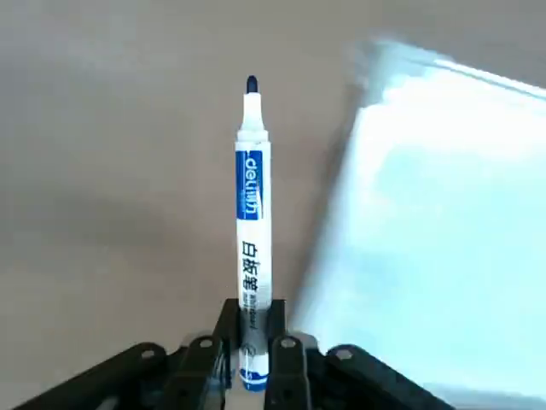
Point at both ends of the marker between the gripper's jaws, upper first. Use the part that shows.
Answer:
(x=251, y=76) and (x=256, y=390)
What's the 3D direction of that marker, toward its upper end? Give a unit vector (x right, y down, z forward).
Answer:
[-0.01, -0.99, -0.13]
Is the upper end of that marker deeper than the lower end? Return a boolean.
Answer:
False
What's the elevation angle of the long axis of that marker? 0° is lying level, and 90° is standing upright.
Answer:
10 deg
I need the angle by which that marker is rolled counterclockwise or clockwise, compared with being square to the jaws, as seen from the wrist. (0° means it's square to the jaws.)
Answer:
0 deg
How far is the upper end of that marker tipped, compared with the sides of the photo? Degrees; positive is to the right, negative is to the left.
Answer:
-1
